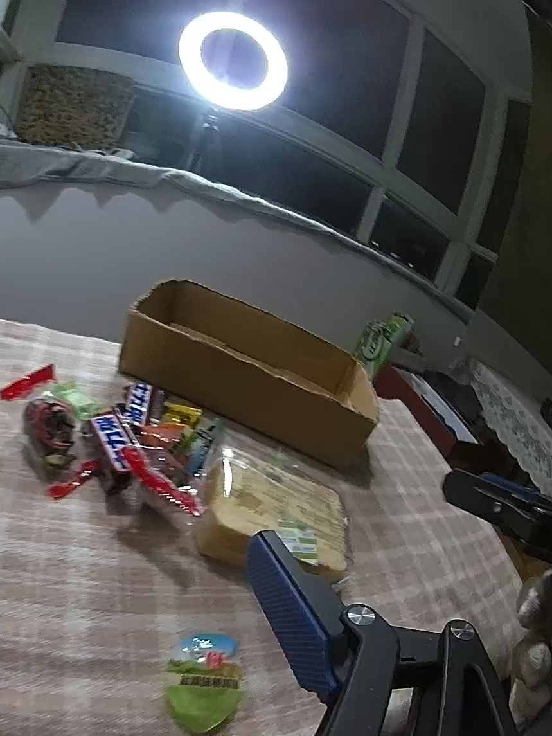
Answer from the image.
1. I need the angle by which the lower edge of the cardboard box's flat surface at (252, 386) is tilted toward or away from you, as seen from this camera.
30 deg away.
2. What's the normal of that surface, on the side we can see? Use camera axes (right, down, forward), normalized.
[-0.09, 0.46, -0.89]
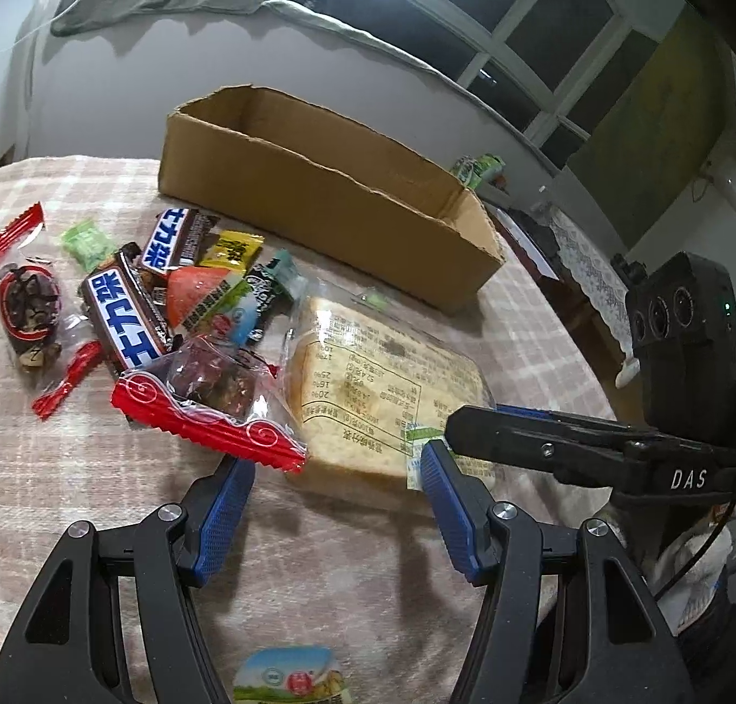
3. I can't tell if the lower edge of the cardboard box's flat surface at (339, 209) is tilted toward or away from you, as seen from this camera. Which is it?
Away.
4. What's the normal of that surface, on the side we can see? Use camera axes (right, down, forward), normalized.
[-0.11, 0.80, -0.58]
